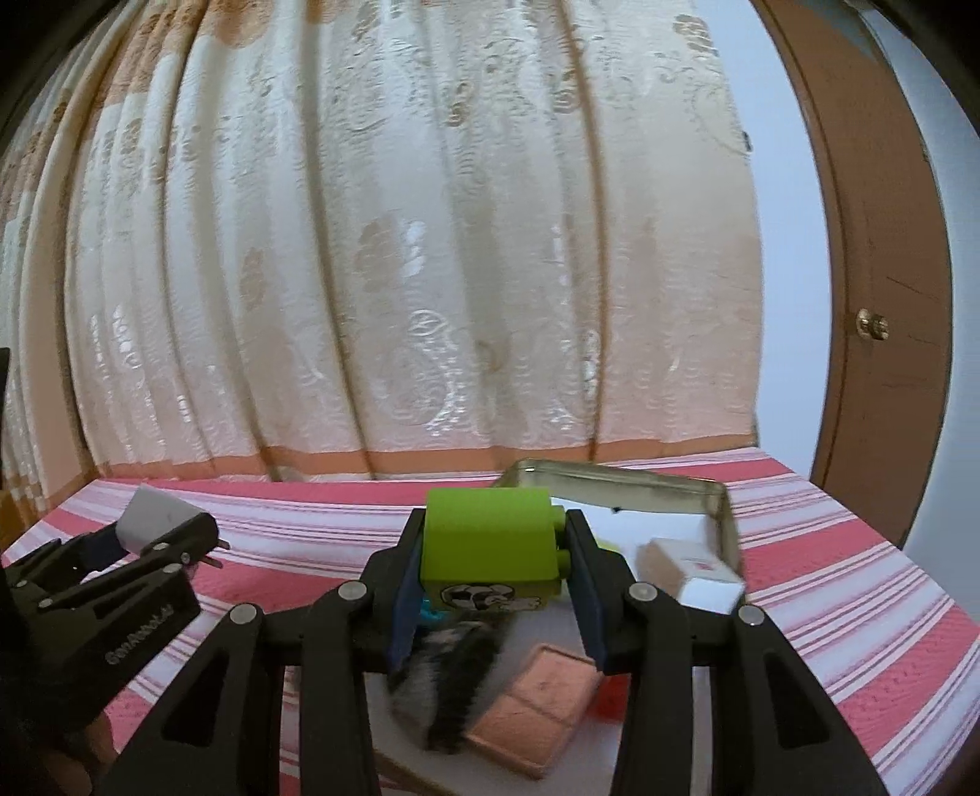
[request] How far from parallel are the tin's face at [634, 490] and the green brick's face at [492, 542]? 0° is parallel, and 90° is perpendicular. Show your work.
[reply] Normal (right, down, forward): x=-0.44, y=0.07, z=-0.90
Other normal: x=0.00, y=-0.70, z=-0.71
Result: 54°
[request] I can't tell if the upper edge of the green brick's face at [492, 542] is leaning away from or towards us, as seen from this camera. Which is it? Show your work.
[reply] Normal (right, down, forward): x=0.00, y=-0.70, z=-0.71
Result: away
